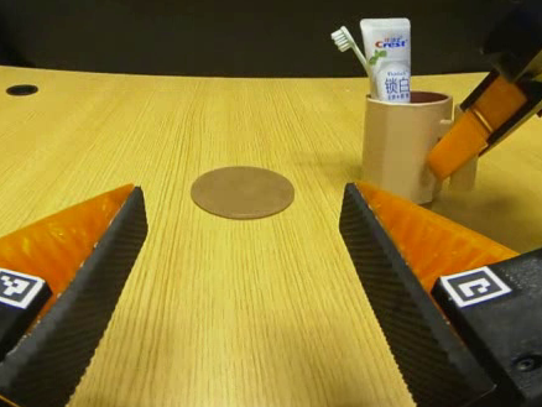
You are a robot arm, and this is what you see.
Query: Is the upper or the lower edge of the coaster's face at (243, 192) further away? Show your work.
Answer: Normal (right, down, forward): [0.07, -0.78, -0.62]
Result: The upper edge.
